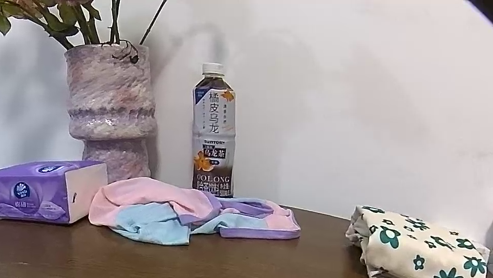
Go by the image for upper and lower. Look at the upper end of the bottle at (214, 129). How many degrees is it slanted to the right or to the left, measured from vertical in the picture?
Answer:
0°
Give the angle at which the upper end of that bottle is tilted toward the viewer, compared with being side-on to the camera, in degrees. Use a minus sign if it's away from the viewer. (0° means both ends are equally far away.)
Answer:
2
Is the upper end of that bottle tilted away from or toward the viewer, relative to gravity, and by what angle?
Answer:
2° away from the viewer
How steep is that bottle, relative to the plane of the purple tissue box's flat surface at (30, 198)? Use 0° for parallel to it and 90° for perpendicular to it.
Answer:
1°
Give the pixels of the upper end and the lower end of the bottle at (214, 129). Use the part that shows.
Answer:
(213, 63) and (212, 196)
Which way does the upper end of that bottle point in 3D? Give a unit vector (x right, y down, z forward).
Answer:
[0.07, -1.00, -0.06]
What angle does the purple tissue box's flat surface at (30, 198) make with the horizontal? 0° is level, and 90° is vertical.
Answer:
89°
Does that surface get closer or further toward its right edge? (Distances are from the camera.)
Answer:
closer
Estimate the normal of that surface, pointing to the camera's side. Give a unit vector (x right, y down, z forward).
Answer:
[-0.17, 0.07, -0.98]
